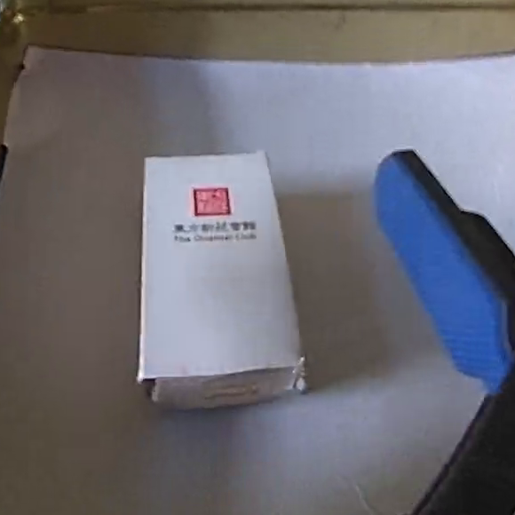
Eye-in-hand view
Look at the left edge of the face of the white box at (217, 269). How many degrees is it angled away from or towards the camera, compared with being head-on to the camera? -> 6° towards
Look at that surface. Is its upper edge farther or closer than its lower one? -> farther
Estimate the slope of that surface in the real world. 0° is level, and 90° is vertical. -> 2°
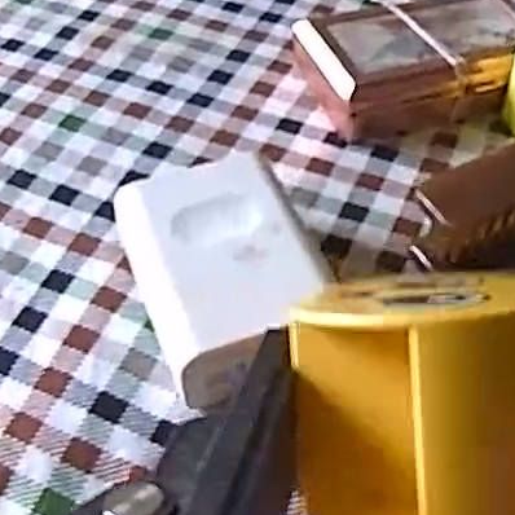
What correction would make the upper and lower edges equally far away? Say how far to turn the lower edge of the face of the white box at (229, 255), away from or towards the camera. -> turn it 42° away from the camera
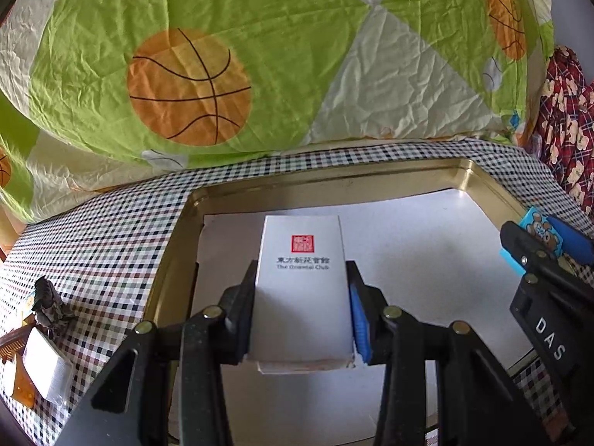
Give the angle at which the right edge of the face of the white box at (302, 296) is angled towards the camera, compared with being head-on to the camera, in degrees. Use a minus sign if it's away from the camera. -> -1
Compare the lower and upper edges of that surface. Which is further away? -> upper
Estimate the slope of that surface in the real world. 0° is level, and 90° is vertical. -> 9°
